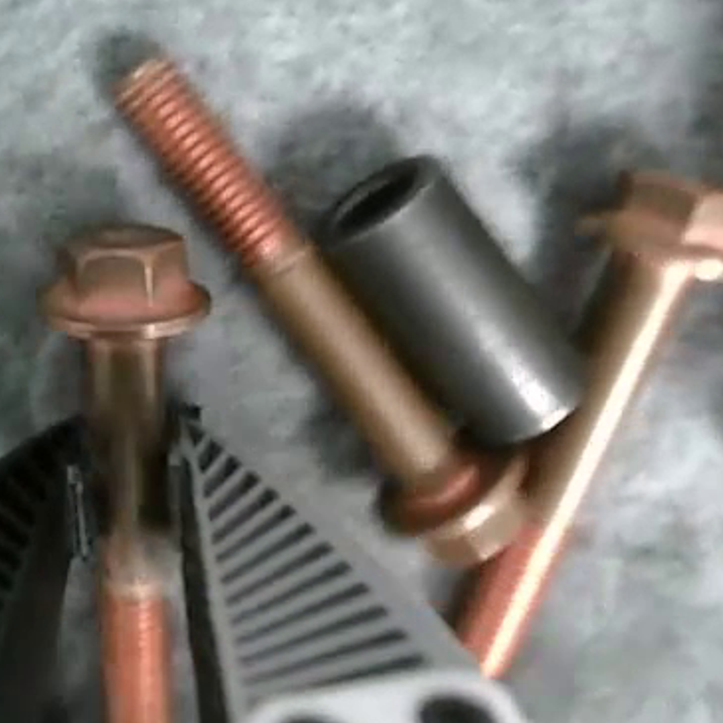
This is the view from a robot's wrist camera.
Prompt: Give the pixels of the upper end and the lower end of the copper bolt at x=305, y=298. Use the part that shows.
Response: x=132, y=58 and x=491, y=554

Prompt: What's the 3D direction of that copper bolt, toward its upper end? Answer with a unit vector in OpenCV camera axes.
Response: [-0.53, -0.76, -0.39]

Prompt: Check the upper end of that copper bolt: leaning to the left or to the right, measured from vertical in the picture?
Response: Left.

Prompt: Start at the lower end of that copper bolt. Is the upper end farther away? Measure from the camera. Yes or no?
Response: No.

